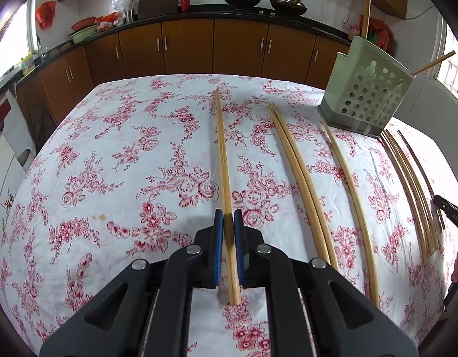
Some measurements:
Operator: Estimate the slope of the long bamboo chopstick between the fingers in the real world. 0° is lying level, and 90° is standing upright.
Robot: 1 degree
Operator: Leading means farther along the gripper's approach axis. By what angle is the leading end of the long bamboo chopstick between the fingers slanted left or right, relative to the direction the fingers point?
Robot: 5 degrees left
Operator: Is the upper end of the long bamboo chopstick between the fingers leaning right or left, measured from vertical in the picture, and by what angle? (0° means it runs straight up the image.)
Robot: 5 degrees left
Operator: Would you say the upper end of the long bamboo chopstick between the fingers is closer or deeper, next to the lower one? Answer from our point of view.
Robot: deeper
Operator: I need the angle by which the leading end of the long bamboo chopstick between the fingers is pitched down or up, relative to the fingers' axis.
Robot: 35 degrees up
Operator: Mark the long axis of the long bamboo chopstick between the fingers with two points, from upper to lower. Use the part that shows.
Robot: 217,88 and 235,304
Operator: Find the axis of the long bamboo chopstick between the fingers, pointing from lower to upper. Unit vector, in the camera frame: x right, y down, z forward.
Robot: x=-0.08, y=-0.80, z=0.60
